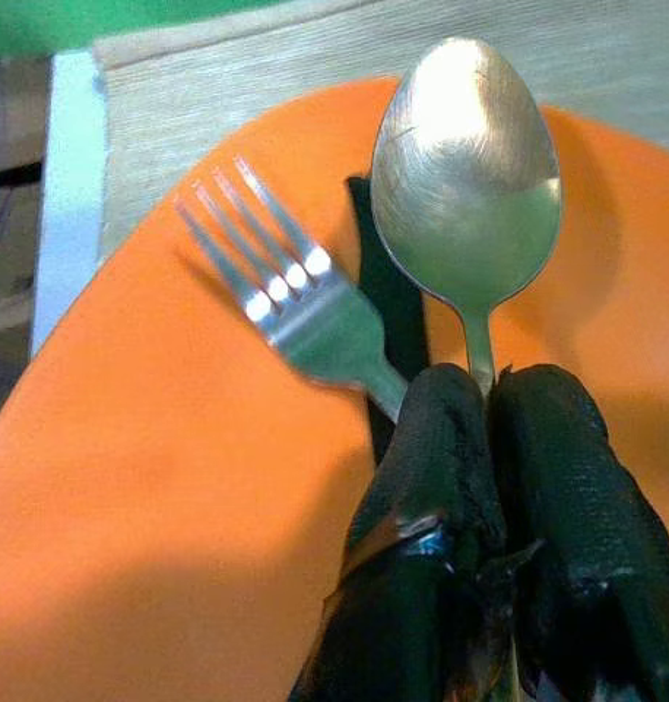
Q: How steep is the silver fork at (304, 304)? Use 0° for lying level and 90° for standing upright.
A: 3 degrees
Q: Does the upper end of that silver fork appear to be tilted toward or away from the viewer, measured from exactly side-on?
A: away
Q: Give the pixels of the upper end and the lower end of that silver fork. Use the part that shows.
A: (194, 186) and (405, 411)
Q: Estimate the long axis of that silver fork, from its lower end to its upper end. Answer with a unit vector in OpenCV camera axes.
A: (-0.62, -0.68, 0.39)
